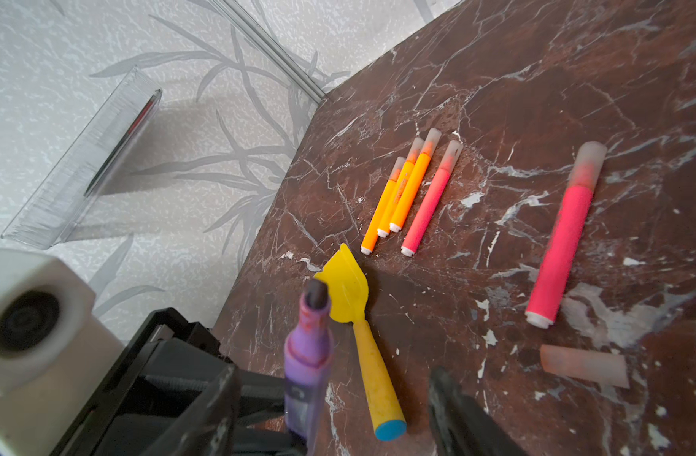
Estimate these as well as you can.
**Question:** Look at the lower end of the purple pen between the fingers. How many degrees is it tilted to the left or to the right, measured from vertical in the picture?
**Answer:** 7 degrees left

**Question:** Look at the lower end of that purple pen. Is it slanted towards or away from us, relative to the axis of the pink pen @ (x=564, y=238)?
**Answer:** away

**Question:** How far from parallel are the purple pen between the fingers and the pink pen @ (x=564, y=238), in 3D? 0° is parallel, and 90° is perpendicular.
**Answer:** 40 degrees

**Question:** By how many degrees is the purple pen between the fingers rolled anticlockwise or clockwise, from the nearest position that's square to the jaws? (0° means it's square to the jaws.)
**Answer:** 7 degrees clockwise

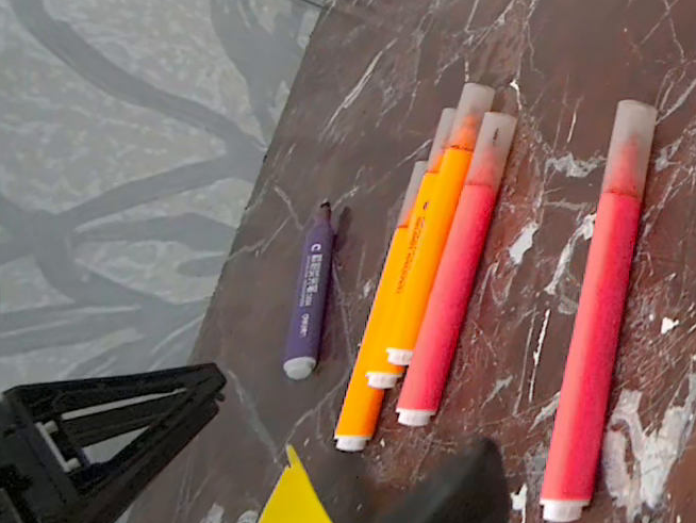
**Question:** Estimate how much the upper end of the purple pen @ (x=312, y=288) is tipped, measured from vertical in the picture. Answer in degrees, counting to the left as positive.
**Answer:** -9

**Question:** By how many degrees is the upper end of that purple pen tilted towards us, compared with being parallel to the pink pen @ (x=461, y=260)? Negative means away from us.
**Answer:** -33

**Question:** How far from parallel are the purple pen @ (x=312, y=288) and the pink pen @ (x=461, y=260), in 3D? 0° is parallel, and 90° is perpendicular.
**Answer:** 34 degrees

